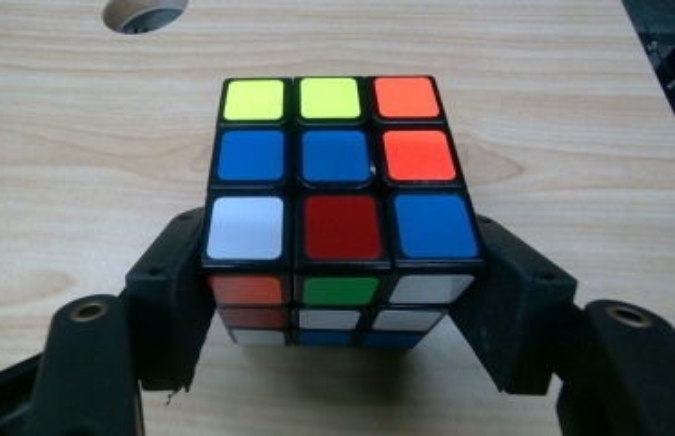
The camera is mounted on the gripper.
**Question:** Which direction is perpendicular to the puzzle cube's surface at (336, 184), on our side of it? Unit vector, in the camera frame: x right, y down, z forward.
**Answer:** (0.07, -0.47, -0.88)

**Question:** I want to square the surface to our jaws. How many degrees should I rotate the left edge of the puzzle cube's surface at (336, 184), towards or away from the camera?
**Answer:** turn it towards the camera by 2°

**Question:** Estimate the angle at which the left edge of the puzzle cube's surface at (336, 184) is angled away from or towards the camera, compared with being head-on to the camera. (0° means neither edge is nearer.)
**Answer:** towards the camera by 5°

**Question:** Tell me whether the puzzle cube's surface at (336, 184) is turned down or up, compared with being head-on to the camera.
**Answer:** up

